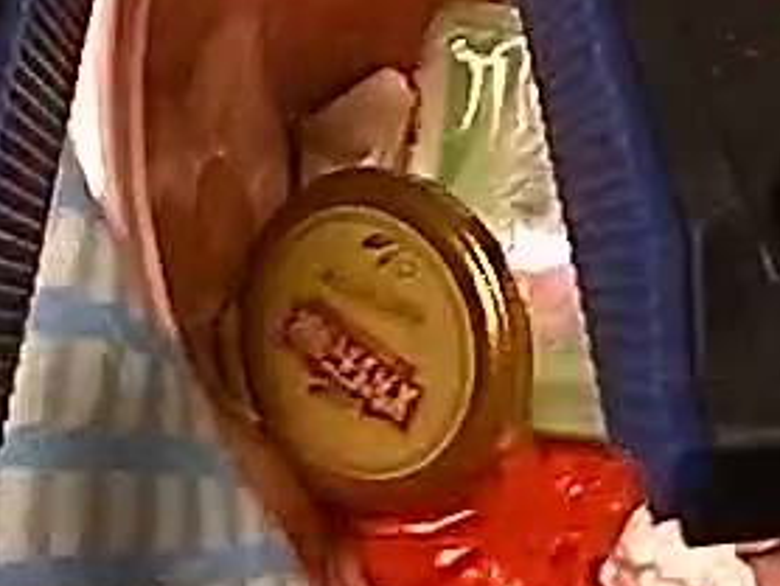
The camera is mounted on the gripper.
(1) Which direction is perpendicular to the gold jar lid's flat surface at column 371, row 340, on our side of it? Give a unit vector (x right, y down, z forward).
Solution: [-0.53, 0.09, -0.84]
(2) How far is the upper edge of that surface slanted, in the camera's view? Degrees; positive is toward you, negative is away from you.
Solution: 8
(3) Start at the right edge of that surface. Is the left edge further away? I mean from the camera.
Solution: Yes.
